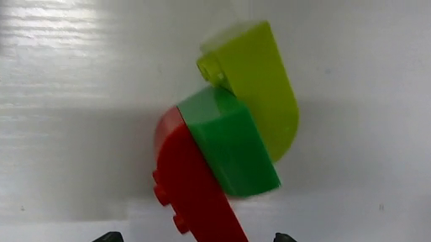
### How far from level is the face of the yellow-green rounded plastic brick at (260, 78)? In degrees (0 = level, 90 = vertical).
6 degrees

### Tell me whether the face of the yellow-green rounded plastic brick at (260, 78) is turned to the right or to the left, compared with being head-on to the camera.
Right

